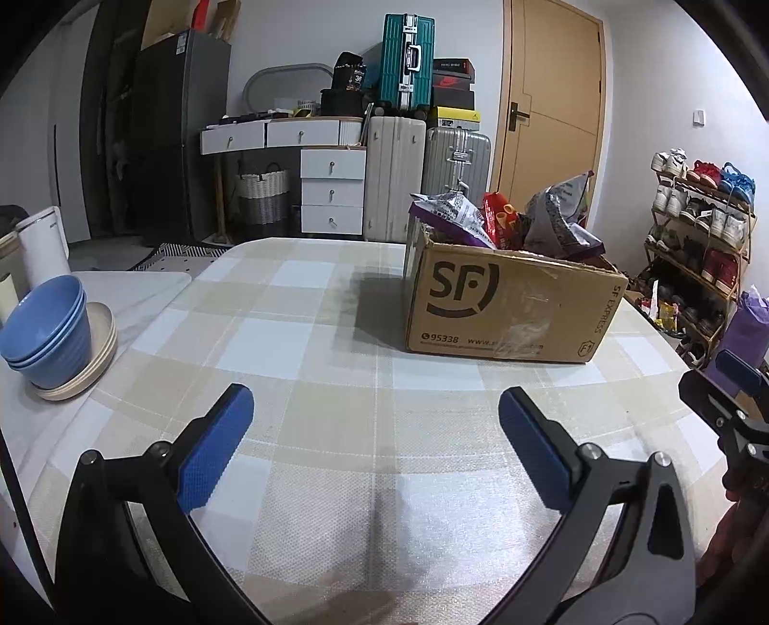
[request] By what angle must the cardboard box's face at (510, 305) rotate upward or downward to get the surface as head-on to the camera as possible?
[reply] Turn it up by 32°
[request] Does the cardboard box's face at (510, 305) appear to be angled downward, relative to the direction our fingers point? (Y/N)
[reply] Y
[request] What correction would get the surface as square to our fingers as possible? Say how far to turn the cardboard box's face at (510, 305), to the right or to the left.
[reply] Turn it right by 5°
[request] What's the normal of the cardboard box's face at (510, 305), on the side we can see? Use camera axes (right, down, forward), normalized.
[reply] [-0.05, 0.52, -0.85]
